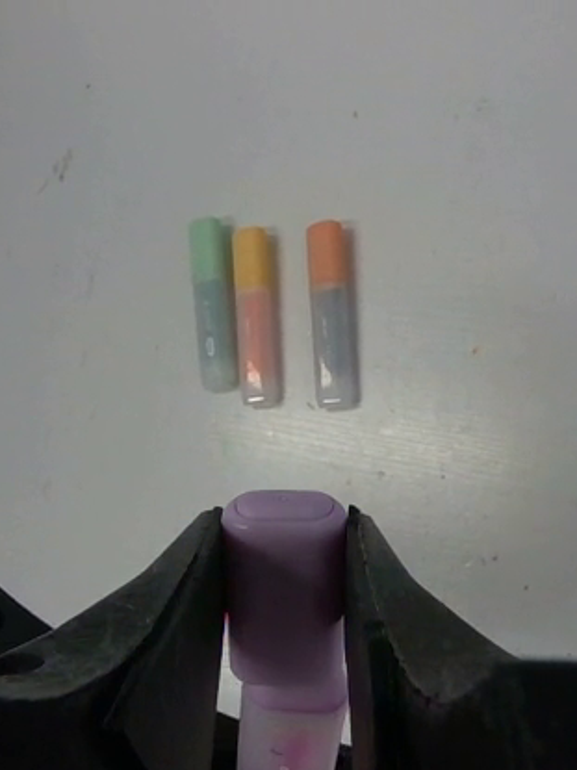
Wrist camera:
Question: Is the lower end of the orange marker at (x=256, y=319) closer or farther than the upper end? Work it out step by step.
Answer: Ends: lower (x=261, y=407); upper (x=251, y=227)
Axis, upper to lower (right, down, forward): x=0.06, y=0.99, z=-0.14
Result: closer

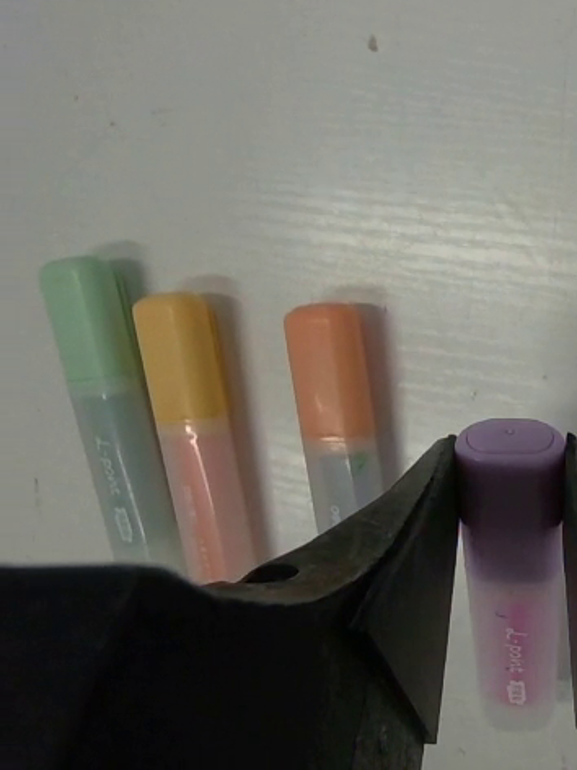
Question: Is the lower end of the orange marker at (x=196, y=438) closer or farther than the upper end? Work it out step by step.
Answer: Ends: lower (x=224, y=583); upper (x=169, y=293)
Axis, upper to lower (right, down, forward): x=0.14, y=0.97, z=0.18
Result: farther

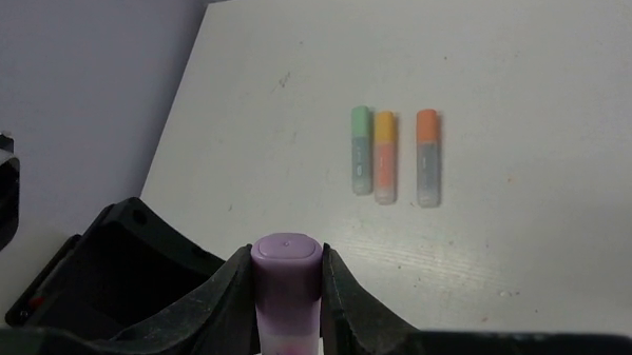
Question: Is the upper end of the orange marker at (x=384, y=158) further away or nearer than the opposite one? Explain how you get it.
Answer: Ends: upper (x=384, y=112); lower (x=385, y=203)
Axis, lower to upper (right, down, forward): x=0.02, y=-0.96, z=0.28
Result: further away

